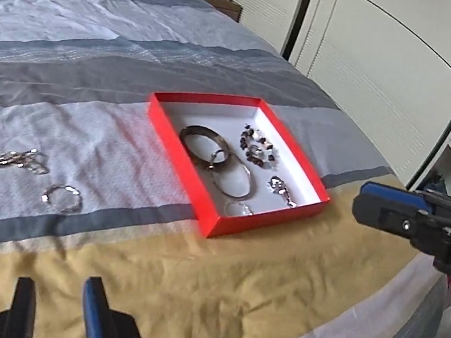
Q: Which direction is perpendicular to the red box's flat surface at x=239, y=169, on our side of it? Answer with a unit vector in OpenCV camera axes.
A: (0.42, -0.65, -0.63)
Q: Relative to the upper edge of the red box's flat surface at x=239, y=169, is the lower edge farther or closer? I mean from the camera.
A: Closer
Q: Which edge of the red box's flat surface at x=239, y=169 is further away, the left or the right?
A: The right edge
